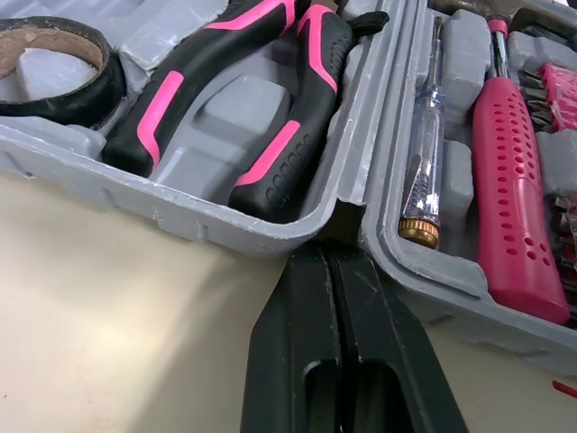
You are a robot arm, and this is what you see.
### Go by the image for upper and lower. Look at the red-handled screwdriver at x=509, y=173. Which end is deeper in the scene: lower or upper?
Upper.

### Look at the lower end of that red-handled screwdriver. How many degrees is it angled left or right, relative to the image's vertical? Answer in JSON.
{"direction": "right", "degrees": 5}

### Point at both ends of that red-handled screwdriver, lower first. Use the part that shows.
x=522, y=321 and x=495, y=18

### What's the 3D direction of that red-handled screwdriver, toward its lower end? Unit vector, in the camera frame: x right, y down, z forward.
[-0.29, 0.78, -0.56]

